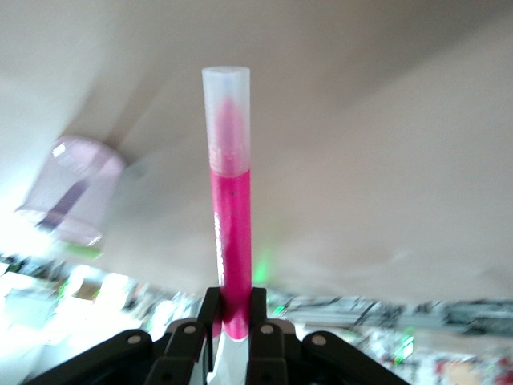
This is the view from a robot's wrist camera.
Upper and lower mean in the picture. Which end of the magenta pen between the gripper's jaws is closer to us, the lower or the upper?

Upper

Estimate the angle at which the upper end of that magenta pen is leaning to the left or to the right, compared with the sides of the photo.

3 deg left

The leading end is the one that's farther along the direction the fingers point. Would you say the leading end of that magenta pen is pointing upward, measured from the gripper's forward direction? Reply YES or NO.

NO

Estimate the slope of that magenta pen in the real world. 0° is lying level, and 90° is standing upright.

35 deg

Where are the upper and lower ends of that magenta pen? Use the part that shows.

x=225, y=67 and x=237, y=339

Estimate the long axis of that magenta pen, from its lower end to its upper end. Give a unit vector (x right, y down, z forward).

(0.00, -0.89, -0.45)

